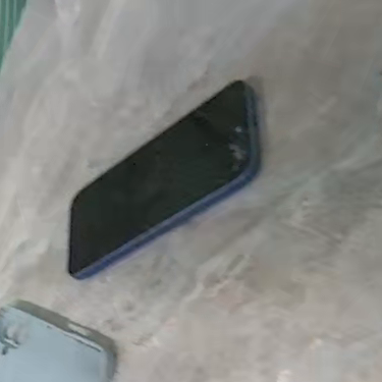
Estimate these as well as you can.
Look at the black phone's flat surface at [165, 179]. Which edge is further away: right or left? Left.
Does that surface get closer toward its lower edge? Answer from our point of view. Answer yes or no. Yes.
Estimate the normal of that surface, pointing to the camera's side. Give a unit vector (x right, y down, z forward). x=-0.64, y=-0.47, z=-0.60
